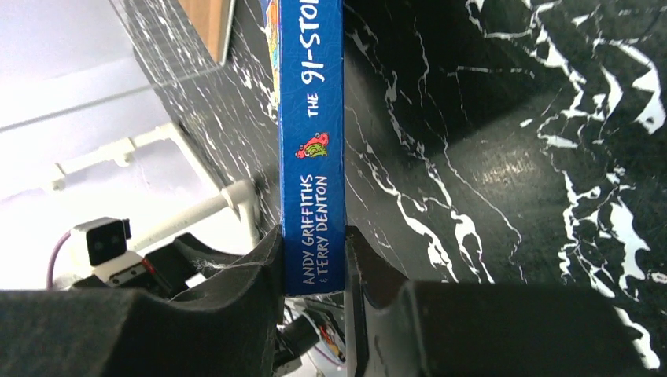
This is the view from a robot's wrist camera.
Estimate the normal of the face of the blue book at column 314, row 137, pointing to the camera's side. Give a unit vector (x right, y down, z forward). [0.09, 0.12, -0.99]
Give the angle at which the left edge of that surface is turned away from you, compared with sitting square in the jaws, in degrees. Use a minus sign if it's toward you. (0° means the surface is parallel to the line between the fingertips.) -5
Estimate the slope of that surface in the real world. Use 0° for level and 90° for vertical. 65 degrees
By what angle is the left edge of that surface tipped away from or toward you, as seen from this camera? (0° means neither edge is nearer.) toward by 2 degrees
